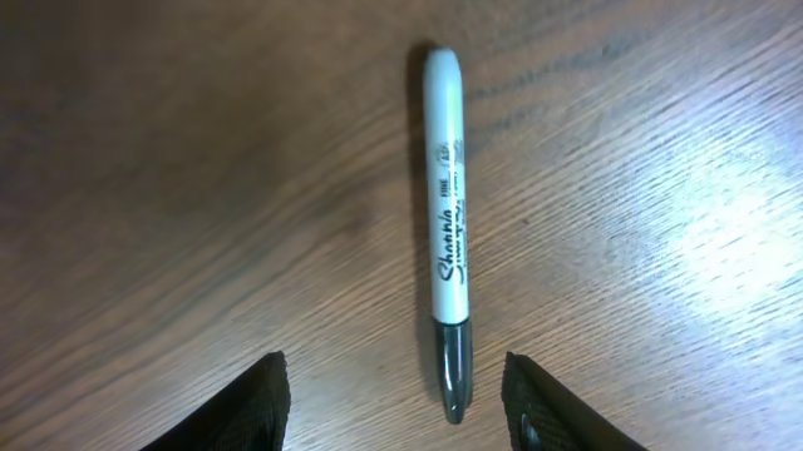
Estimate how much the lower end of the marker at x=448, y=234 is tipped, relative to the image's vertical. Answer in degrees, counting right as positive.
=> 2
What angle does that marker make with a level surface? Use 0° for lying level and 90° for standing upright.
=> 0°
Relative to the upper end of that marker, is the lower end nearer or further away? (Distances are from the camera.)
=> further away
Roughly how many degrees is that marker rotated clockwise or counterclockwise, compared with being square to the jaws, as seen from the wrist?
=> counterclockwise by 5°
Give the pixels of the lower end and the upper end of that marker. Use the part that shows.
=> x=455, y=424 and x=440, y=49
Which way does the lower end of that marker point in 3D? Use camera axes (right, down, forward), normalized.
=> (0.08, 0.93, 0.36)
